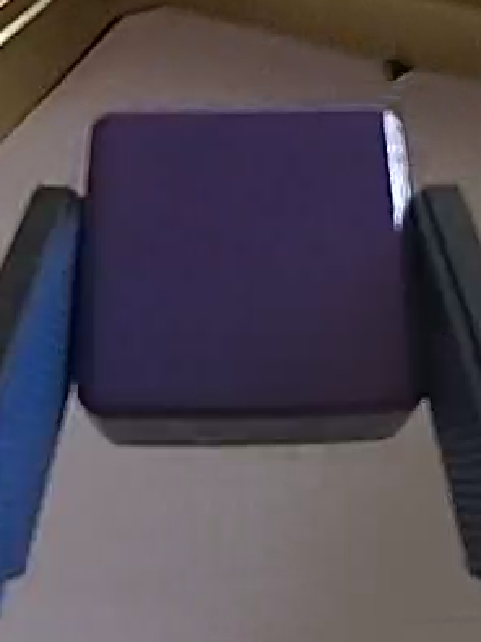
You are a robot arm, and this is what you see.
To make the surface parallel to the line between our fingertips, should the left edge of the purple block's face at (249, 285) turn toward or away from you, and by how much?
Turn it 1° toward me.

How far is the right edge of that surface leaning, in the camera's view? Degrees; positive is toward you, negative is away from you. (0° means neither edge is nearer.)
0

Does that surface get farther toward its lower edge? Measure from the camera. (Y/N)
N

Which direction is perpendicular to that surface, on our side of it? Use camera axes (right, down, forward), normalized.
(-0.01, -0.30, -0.95)

